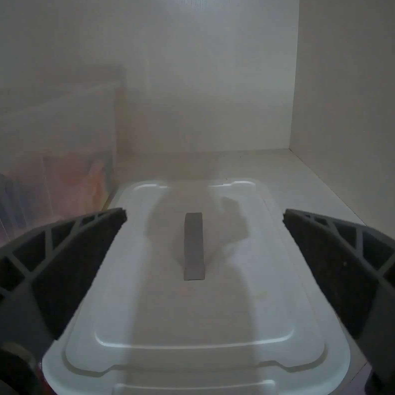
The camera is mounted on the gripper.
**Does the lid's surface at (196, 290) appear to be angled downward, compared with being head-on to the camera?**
No

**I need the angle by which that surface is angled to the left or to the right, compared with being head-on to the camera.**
3 degrees left

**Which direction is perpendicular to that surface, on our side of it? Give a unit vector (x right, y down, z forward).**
x=-0.03, y=-0.85, z=-0.52

